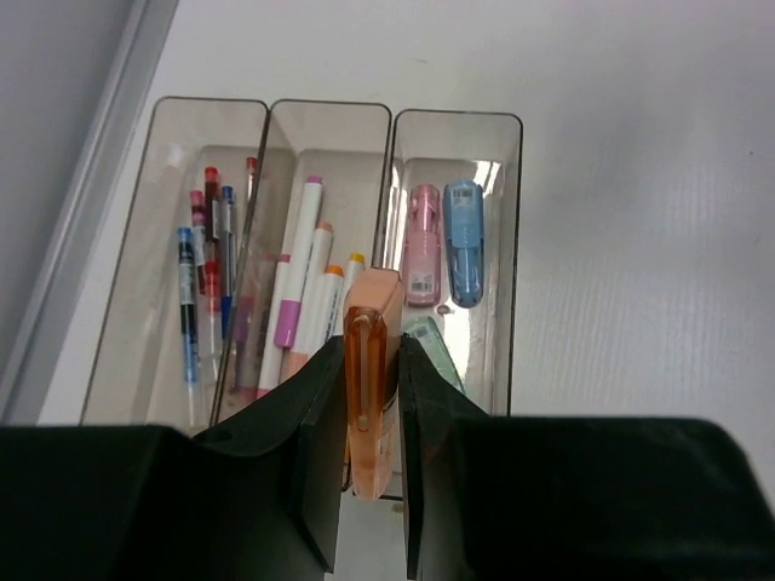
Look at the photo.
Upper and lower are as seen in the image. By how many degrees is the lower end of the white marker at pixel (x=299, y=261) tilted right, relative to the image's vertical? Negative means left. -11
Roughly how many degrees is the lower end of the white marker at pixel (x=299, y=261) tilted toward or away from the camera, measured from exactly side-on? 15° toward.
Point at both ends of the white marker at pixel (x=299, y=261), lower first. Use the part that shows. (x=283, y=347) and (x=315, y=175)
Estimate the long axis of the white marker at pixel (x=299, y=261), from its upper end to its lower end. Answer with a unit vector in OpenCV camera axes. [-0.14, 0.97, -0.22]
